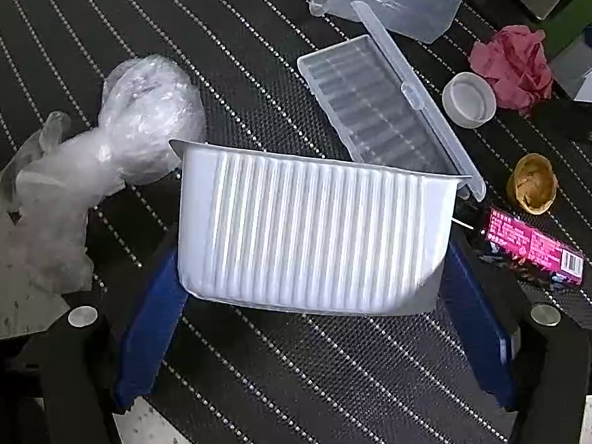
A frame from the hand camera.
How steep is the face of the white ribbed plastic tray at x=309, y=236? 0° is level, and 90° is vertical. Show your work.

Normal (right, down, forward): (0.05, 0.05, -1.00)
Up: (0.16, -0.19, -0.97)
Result: 15°

